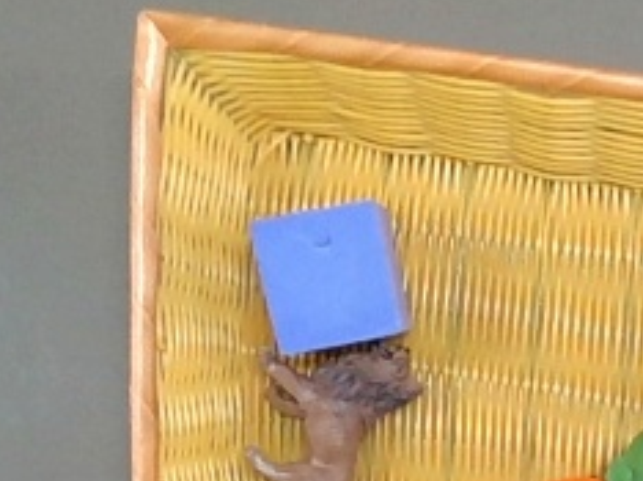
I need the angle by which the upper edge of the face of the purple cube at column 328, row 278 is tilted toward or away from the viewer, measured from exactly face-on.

Away by 5°

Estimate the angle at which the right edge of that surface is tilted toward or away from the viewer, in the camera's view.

Toward by 9°

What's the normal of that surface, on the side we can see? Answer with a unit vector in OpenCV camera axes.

(-0.17, -0.13, -0.98)

